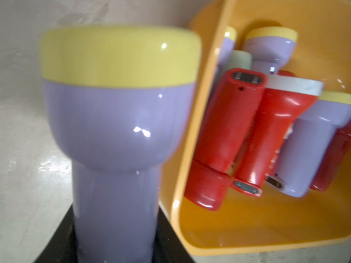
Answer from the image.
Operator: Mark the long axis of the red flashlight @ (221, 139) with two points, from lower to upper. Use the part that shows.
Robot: (199, 205) and (244, 68)
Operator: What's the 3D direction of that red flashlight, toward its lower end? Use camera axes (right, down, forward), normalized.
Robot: (-0.32, 0.95, -0.02)
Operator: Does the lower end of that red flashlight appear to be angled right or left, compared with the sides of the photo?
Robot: left
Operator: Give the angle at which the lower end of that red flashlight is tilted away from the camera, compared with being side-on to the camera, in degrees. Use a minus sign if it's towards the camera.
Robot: -4
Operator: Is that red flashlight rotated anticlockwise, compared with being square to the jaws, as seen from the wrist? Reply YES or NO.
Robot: NO
